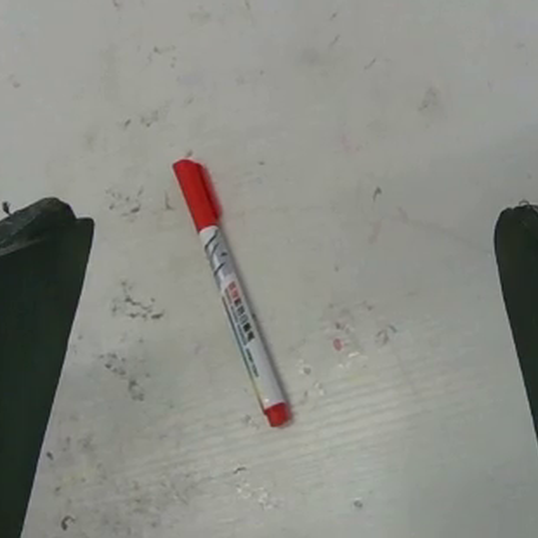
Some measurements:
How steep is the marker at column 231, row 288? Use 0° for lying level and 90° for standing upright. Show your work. Ends: upper column 185, row 158; lower column 280, row 426
Axis, lower to upper (right, down, forward): [-0.34, -0.87, 0.35]
Up: [-0.30, -0.25, -0.92]
Result: 0°.
